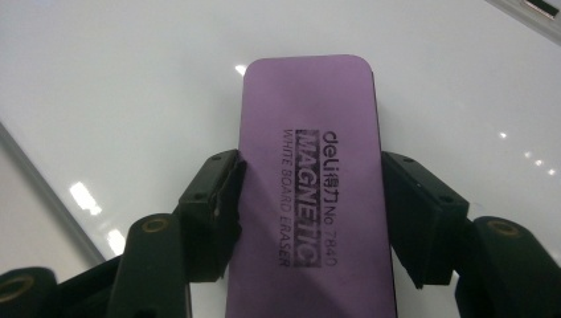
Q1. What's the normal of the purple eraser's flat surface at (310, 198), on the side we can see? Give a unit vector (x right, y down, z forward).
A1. x=-0.11, y=-0.30, z=-0.95

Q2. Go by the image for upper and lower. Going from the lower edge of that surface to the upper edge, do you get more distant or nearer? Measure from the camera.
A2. more distant

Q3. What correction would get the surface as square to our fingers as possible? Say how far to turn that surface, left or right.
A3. turn it right by 8 deg

